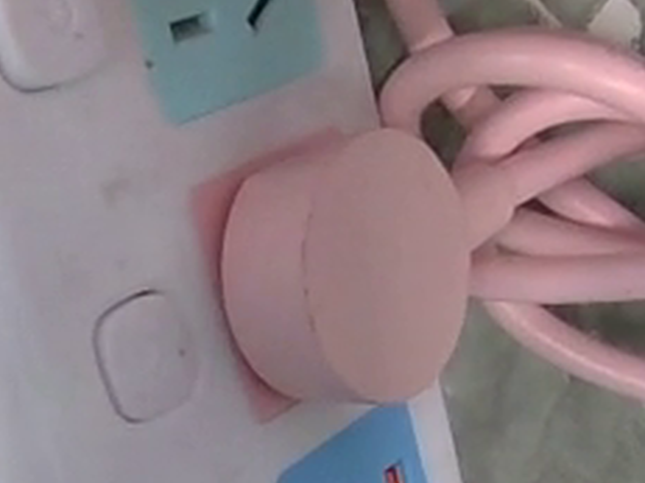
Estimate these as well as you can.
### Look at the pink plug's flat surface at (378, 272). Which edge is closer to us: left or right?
the left edge

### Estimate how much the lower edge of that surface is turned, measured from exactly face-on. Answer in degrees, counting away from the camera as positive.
-4

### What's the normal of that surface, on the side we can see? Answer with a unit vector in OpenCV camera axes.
x=0.72, y=-0.07, z=-0.69

